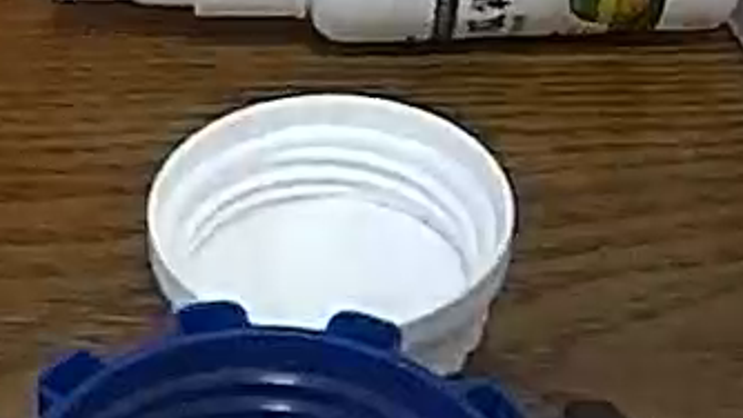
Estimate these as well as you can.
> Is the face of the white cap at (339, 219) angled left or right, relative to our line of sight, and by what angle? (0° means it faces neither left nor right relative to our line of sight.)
2° right
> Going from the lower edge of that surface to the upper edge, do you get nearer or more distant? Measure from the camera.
more distant
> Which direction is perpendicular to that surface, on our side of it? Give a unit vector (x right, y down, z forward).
x=0.03, y=-0.72, z=-0.69
